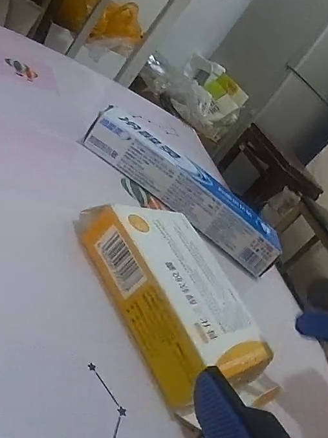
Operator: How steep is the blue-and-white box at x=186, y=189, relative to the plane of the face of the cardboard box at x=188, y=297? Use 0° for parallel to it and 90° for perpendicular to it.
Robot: 0°.
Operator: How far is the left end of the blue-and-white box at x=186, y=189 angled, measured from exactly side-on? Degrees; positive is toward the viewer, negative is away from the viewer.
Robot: 4
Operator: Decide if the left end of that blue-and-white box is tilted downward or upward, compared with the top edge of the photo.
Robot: Up.
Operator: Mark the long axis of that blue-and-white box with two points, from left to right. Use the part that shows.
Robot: x=95, y=121 and x=273, y=263
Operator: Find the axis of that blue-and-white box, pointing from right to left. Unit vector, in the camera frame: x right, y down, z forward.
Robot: (-0.79, -0.61, -0.07)
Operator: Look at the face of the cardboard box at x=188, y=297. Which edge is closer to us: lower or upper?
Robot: Lower.
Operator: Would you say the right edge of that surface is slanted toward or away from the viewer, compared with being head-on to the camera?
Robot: Away.
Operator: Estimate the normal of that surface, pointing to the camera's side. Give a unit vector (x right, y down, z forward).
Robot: (0.58, -0.68, -0.44)
